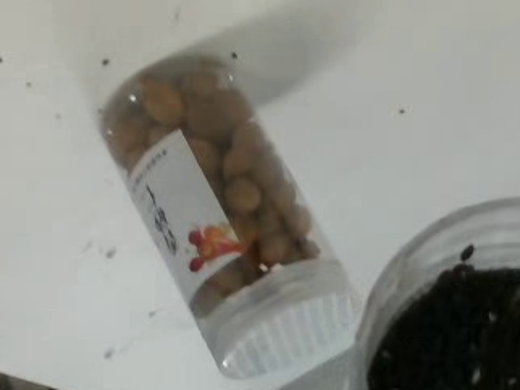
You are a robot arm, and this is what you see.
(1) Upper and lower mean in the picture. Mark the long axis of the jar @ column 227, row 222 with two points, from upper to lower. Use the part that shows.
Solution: column 146, row 68 and column 301, row 364
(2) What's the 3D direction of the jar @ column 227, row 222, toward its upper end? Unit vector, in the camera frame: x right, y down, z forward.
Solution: x=-0.43, y=-0.80, z=0.42
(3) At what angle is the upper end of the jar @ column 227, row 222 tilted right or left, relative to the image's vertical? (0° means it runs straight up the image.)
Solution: left by 28°
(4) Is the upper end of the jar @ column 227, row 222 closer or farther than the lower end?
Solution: farther
